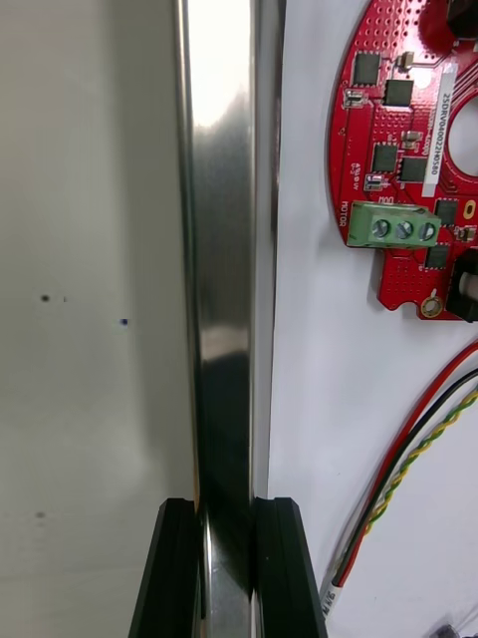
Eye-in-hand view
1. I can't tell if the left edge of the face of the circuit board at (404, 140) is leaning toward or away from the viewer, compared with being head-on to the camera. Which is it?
toward
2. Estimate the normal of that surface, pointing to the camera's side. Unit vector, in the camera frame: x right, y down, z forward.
(0.11, 0.32, -0.94)
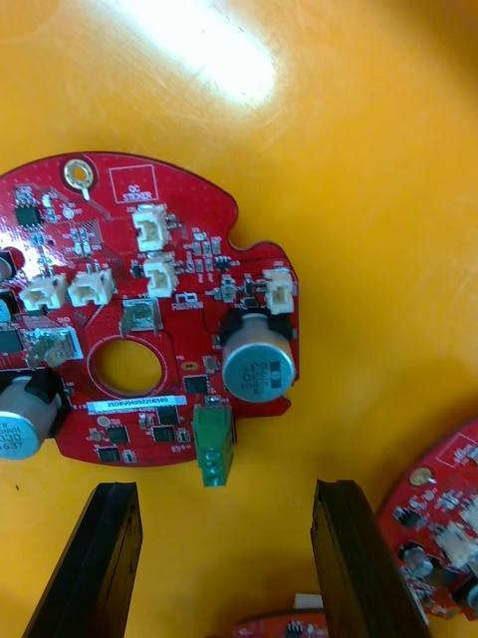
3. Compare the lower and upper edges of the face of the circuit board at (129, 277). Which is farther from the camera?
lower
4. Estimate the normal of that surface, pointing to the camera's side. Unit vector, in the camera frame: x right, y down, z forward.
(0.03, 0.48, -0.88)
